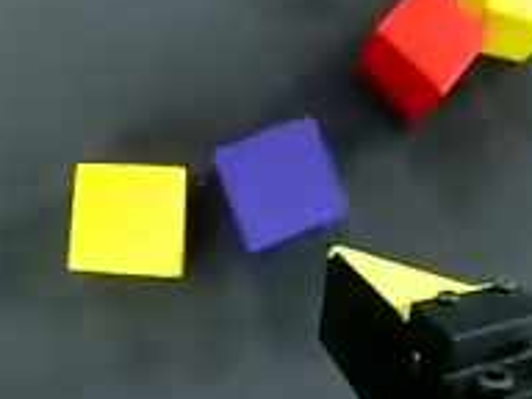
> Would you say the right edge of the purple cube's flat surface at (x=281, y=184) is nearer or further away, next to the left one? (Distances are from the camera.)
further away
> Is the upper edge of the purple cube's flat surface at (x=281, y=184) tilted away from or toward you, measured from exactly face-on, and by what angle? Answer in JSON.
{"direction": "away", "degrees": 9}
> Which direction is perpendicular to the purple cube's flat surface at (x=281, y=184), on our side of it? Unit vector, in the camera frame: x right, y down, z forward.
x=0.12, y=-0.13, z=-0.98
